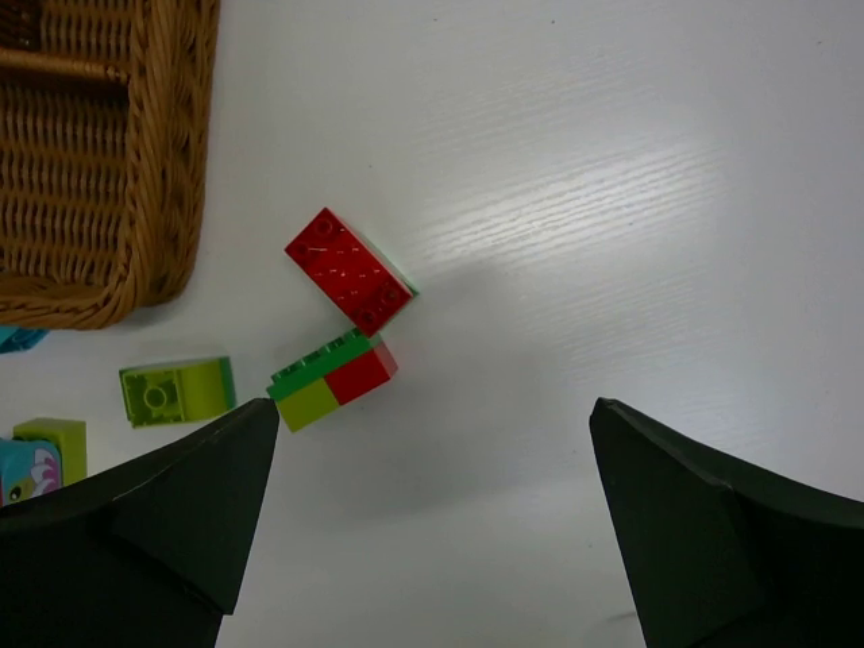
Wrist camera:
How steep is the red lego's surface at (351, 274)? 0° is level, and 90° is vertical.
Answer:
1 deg
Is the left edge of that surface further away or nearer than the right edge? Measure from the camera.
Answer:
further away
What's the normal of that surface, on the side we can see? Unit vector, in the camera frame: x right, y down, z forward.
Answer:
x=-0.10, y=0.10, z=-0.99
